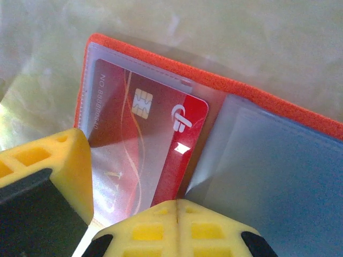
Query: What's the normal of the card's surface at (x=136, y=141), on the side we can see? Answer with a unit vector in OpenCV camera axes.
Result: (-0.43, 0.27, -0.86)
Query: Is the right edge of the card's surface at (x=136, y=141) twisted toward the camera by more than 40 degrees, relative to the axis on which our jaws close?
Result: no
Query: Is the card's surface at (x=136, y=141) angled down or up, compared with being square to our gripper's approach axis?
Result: up
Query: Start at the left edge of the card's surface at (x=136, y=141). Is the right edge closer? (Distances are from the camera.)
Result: yes
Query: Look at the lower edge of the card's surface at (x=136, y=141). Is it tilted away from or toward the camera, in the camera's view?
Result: away
